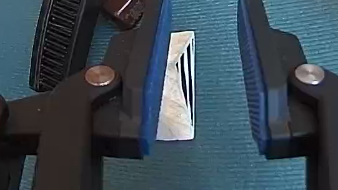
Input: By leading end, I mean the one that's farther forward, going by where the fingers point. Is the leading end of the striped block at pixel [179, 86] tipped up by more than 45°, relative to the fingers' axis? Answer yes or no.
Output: no
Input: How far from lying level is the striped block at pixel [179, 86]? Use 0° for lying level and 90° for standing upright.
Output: 1°
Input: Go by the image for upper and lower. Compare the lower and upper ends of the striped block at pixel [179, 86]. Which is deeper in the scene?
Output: upper
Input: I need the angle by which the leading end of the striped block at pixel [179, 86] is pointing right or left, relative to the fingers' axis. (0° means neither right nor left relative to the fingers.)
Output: 2° right
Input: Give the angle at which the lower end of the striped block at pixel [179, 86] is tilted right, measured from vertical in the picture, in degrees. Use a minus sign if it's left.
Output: -4
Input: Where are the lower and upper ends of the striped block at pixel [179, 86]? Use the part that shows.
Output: [175, 142] and [183, 30]
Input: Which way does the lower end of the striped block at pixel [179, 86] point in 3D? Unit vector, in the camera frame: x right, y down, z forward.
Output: x=-0.08, y=0.96, z=-0.26
